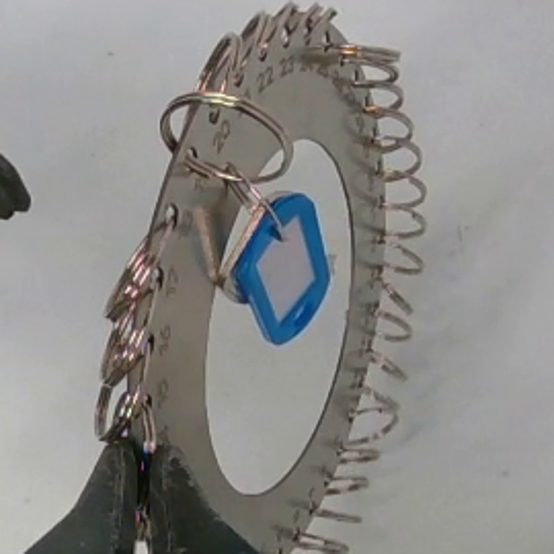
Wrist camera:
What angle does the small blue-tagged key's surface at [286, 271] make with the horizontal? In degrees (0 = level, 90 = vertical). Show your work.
Normal (right, down, forward): [0.79, 0.27, -0.55]
Up: [-0.18, -0.41, -0.89]
Result: 76 degrees
